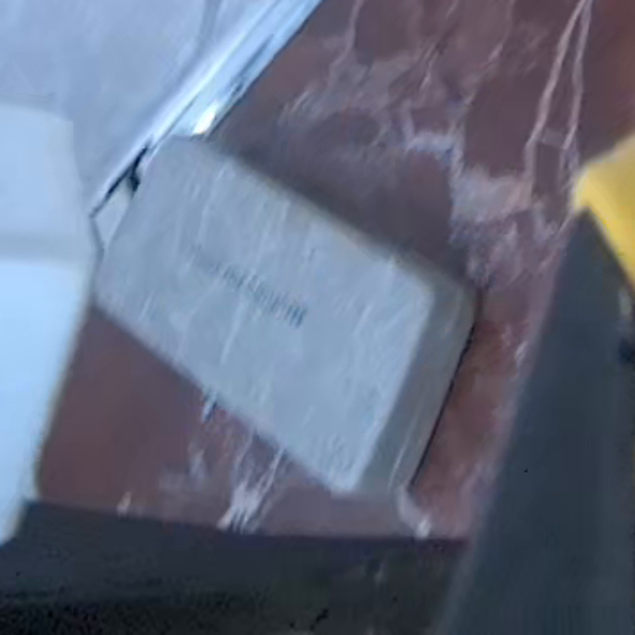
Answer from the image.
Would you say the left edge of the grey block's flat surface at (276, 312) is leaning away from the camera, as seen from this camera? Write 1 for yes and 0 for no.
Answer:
1
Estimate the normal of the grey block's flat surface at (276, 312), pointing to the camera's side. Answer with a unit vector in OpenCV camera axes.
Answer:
[-0.59, -0.16, -0.79]
